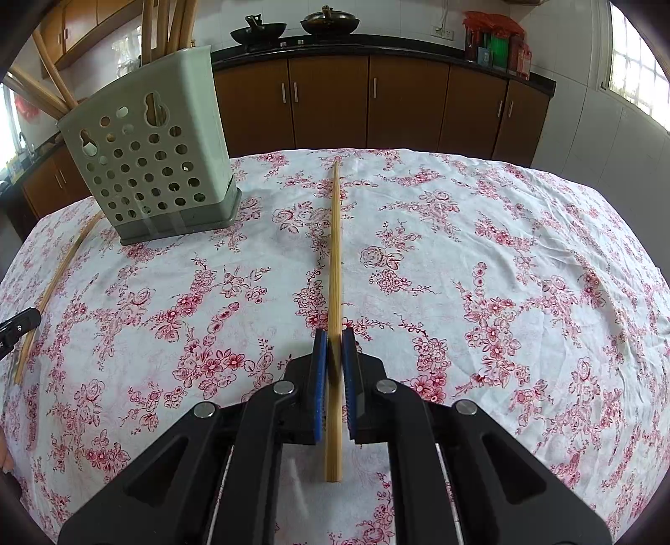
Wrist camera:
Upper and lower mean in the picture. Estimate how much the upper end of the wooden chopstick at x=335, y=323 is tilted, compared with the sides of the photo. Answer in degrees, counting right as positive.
0
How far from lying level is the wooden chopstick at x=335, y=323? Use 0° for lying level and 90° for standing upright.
0 deg.
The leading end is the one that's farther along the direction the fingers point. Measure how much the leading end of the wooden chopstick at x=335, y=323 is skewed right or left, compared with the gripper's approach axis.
Right by 1 deg.
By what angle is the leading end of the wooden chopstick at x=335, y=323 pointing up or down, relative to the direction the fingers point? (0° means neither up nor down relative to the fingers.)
Up by 34 deg.
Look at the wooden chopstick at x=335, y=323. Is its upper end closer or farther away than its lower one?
Farther away.
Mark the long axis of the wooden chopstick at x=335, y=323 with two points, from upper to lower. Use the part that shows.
x=336, y=161 and x=333, y=481
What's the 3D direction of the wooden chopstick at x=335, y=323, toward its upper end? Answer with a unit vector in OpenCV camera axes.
[0.01, -0.75, 0.66]
